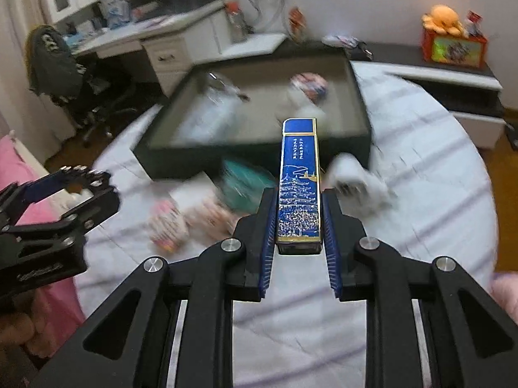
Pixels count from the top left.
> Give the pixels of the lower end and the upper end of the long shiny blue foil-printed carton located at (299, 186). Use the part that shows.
(297, 254) and (301, 118)
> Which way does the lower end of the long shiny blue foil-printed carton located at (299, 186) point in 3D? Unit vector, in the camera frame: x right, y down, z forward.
(-0.12, 0.88, -0.47)
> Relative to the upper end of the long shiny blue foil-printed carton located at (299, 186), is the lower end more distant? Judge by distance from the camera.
Nope.
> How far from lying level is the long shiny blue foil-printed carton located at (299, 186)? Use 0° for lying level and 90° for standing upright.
7°.
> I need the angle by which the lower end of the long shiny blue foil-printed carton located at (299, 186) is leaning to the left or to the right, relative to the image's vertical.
2° left.
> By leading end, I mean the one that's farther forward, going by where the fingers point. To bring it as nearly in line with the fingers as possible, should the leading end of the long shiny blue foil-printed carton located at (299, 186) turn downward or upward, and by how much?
Turn it 33° down.
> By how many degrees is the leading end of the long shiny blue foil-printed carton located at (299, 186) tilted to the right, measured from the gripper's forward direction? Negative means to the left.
2
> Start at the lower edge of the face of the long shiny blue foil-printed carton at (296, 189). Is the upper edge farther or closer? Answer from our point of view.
Farther.
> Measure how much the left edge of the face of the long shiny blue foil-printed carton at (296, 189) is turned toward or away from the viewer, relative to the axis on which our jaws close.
2° away.
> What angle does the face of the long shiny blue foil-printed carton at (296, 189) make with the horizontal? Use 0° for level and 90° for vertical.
9°.
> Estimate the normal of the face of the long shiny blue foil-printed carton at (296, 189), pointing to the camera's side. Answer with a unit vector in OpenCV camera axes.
(-0.15, -0.48, -0.86)
